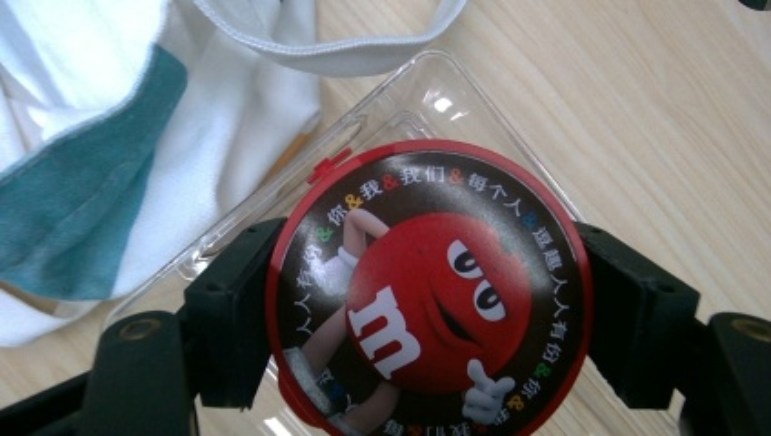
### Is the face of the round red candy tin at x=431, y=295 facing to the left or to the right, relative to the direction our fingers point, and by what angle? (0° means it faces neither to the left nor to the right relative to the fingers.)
0 degrees

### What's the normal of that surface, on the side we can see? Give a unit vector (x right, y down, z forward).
x=0.00, y=-0.02, z=-1.00

